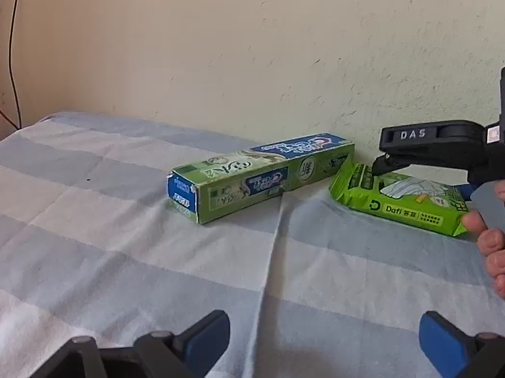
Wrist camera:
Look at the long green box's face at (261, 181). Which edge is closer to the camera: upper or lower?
Upper.
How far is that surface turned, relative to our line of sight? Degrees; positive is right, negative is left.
46
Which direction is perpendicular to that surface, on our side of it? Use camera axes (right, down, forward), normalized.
[0.68, 0.27, -0.68]
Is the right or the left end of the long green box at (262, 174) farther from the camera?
Right.
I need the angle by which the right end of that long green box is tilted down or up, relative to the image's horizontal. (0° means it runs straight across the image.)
18° up.
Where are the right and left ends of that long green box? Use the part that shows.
(354, 145) and (171, 206)
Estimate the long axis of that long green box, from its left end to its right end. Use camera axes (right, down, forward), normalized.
[0.73, -0.26, 0.64]
